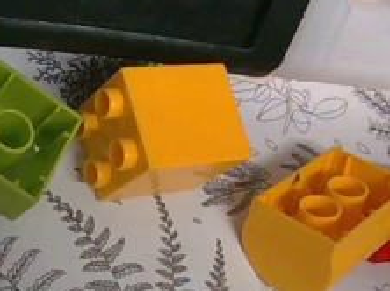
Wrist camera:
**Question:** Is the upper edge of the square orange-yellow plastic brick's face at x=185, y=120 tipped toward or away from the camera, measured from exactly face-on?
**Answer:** Away from the camera.

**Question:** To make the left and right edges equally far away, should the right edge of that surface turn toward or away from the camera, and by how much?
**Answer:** Turn it 37 deg toward the camera.

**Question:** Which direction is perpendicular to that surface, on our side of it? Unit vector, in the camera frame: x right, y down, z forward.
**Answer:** [0.57, -0.34, -0.75]

